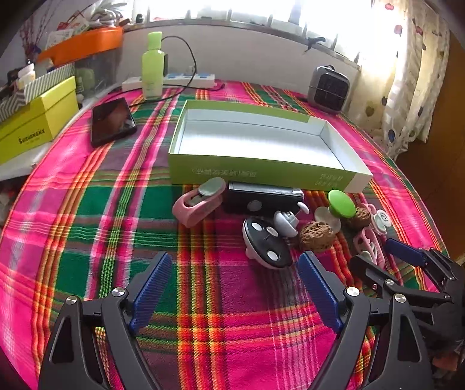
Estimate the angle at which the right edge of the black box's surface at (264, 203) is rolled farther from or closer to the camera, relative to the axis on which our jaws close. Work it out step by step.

Normal (right, down, forward): (0.04, 0.48, -0.88)
Line between the fingertips: (1.00, 0.01, 0.00)
Result: 3° farther

